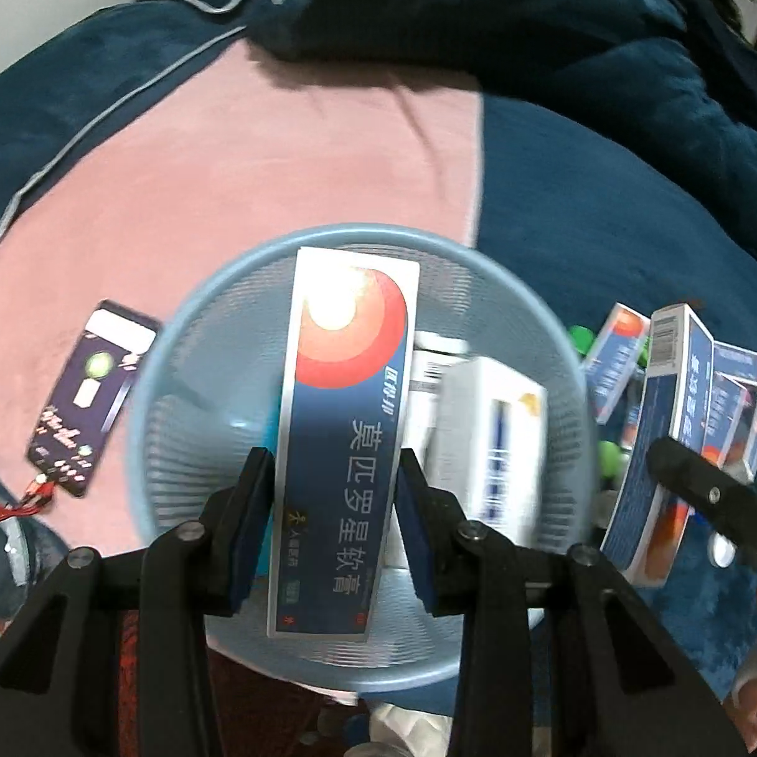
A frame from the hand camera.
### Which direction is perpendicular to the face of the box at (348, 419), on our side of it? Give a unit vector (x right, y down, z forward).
(0.18, 0.03, -0.98)

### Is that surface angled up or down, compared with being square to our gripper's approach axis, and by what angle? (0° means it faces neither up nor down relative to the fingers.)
16° up

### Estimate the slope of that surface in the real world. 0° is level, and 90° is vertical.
22°

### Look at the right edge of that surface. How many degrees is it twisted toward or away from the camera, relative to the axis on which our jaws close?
4° away from the camera

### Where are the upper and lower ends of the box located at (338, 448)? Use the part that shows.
(359, 251) and (317, 643)

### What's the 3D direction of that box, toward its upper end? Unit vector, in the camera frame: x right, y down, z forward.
(0.10, -0.99, -0.01)

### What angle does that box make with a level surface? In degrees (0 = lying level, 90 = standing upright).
21°

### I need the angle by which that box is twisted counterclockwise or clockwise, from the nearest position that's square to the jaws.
6° clockwise

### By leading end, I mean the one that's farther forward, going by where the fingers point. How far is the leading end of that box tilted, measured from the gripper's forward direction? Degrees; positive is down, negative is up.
-74

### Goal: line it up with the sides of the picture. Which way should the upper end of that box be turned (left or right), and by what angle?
turn it 6° left

